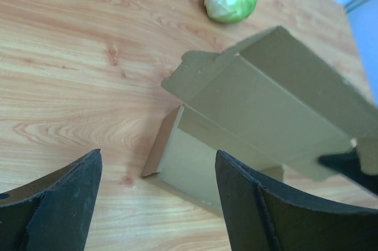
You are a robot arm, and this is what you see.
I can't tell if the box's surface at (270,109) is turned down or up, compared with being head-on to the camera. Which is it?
down

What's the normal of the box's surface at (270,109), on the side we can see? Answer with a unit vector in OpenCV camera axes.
(-0.19, 0.79, -0.59)

